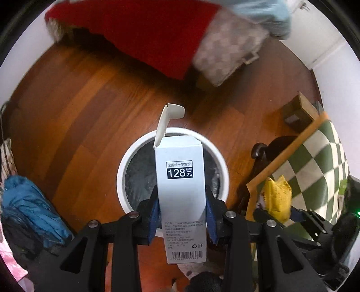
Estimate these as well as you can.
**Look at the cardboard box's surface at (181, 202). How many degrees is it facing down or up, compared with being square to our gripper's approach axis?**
17° up

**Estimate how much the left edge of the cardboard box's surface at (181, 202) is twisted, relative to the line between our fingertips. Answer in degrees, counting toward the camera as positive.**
0

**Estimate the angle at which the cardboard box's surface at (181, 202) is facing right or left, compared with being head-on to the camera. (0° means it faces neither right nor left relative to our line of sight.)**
1° right

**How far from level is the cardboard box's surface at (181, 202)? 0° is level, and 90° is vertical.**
13°

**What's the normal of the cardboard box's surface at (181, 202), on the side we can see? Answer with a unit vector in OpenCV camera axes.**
[0.01, -0.08, -1.00]

